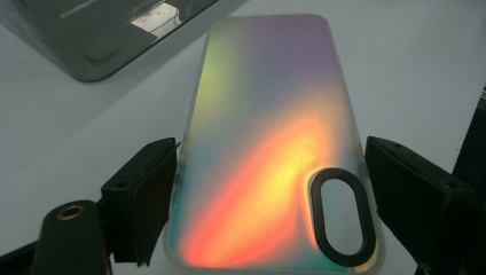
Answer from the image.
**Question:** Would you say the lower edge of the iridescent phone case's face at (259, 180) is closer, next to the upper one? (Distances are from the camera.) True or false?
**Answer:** True.

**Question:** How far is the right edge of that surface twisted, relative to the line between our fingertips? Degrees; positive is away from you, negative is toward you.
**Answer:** -3

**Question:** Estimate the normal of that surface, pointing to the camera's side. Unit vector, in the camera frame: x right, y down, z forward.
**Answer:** [-0.05, -0.51, -0.86]

